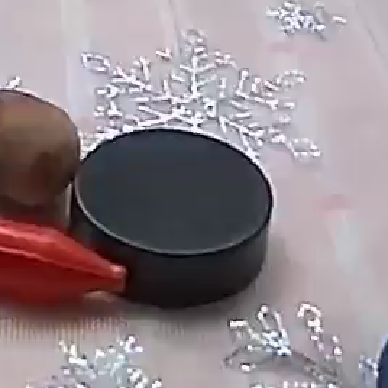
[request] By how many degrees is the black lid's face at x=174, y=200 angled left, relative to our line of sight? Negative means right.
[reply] -9
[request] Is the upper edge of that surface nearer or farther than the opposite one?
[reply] farther
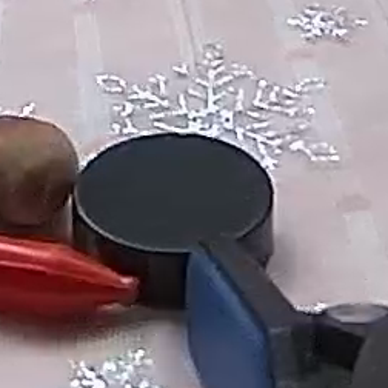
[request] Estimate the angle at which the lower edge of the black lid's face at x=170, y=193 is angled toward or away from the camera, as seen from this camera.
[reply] 52° toward
